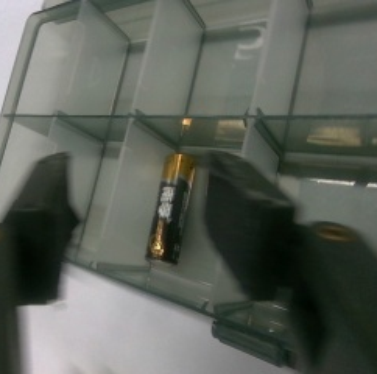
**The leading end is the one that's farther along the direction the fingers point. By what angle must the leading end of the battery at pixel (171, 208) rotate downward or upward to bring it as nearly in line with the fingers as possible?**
turn it 66° downward

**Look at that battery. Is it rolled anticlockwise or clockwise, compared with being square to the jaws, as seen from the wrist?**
clockwise

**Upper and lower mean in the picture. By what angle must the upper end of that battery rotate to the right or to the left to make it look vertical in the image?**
turn it 9° to the left

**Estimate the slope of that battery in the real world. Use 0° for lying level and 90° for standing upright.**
2°

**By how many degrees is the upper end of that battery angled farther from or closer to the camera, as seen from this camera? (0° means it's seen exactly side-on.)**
5° farther from the camera

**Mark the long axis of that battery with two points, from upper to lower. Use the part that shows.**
(180, 153) and (162, 263)

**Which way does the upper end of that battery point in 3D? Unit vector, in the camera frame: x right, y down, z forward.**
(0.15, -0.98, 0.15)

